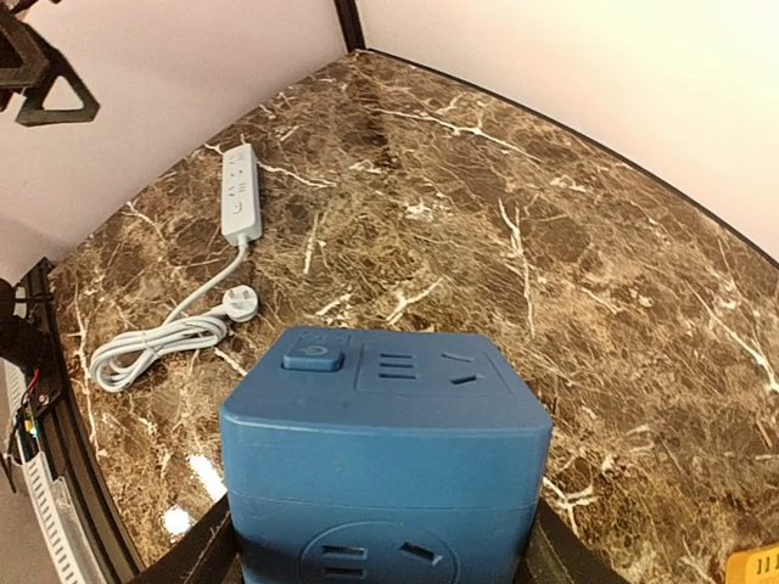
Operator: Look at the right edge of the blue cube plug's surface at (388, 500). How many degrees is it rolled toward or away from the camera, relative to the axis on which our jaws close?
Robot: 1 deg toward
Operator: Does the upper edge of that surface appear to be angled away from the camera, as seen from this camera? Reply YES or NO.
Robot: NO
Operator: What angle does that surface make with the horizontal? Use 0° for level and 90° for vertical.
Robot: 43 deg
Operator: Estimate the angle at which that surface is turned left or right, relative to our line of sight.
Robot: 0 deg
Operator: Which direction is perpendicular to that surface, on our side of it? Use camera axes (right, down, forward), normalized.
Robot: (0.01, 0.18, -0.98)
